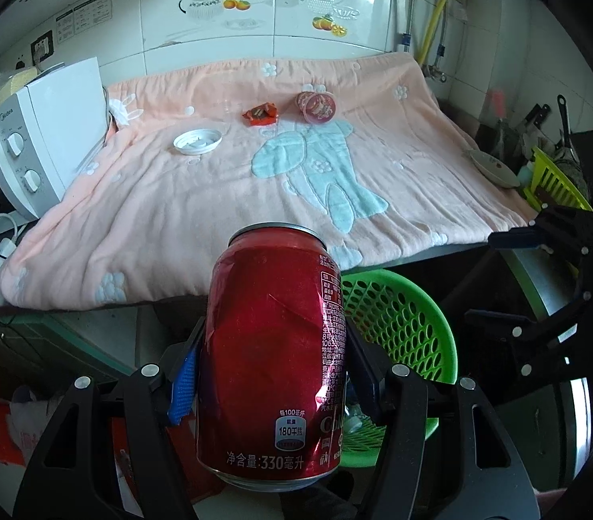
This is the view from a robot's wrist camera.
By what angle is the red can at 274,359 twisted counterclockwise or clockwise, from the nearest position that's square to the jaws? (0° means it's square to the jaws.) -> 6 degrees clockwise.
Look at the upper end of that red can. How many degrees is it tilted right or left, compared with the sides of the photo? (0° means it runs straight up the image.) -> 5 degrees right.
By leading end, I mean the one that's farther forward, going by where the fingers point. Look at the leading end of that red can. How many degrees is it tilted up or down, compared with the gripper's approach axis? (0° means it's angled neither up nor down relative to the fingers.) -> 47 degrees up.
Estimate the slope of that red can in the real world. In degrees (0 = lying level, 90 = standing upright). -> 11 degrees.
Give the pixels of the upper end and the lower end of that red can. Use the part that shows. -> 284,223 and 262,491
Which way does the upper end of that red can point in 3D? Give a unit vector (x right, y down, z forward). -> x=0.04, y=-0.89, z=0.46
